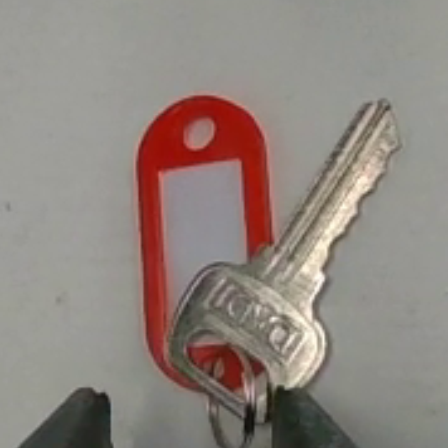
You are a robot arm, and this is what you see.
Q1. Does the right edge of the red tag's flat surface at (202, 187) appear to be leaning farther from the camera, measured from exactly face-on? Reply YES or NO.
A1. NO

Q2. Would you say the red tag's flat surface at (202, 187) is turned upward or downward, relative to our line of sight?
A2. upward

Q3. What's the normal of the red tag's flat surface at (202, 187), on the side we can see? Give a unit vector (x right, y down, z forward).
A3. (-0.42, -0.17, -0.89)

